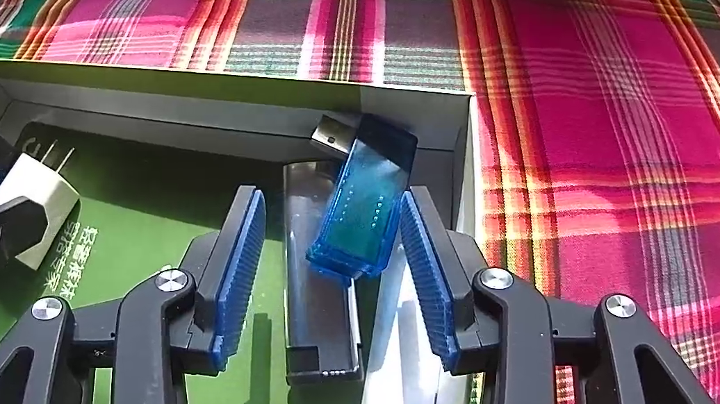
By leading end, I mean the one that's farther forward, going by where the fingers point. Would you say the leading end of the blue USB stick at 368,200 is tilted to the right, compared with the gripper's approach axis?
yes

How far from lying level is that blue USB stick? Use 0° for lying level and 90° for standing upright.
5 degrees

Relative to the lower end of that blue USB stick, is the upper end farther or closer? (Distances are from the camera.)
farther

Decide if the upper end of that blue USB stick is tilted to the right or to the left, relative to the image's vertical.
to the right

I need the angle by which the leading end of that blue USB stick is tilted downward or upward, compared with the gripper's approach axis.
upward by 31 degrees

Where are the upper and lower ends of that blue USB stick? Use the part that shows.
390,121 and 345,278

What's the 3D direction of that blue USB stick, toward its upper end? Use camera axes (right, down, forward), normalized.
x=0.24, y=-0.84, z=0.49

